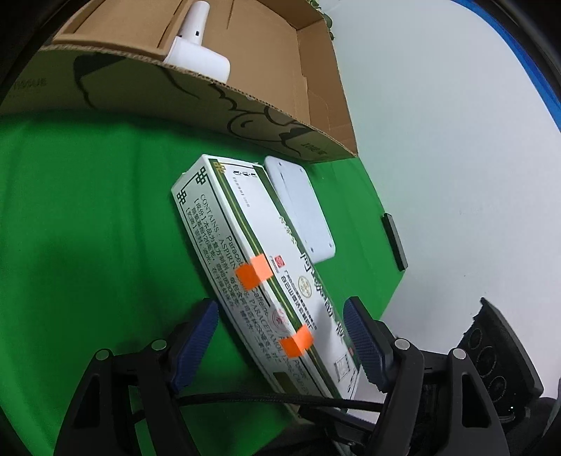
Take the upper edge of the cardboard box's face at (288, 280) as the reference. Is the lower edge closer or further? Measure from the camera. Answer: closer
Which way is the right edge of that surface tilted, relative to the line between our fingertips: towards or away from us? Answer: away
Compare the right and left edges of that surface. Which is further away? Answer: right
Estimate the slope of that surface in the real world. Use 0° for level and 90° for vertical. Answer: 8°
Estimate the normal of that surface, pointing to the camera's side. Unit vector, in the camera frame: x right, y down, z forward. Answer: x=0.74, y=-0.44, z=-0.50
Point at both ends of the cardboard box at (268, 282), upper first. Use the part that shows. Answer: (204, 154) and (341, 404)
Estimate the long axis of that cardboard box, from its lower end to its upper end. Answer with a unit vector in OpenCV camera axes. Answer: x=-0.47, y=-0.87, z=0.11
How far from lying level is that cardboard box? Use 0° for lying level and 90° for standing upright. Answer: 6°
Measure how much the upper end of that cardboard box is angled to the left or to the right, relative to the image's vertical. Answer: 29° left
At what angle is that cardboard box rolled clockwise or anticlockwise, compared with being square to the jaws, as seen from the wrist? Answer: 30° anticlockwise
